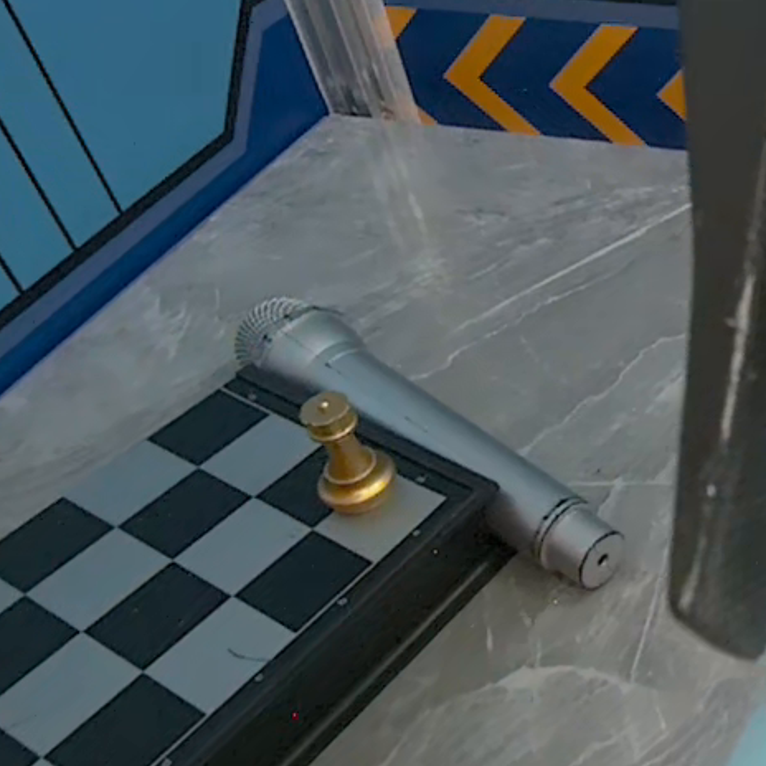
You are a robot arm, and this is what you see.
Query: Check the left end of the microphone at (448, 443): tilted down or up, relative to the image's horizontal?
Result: Up
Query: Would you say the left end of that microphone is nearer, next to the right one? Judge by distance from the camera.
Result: No
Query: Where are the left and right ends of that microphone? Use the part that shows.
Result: (255, 305) and (621, 566)
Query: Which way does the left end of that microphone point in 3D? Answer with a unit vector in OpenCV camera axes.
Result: (-0.58, -0.44, 0.69)
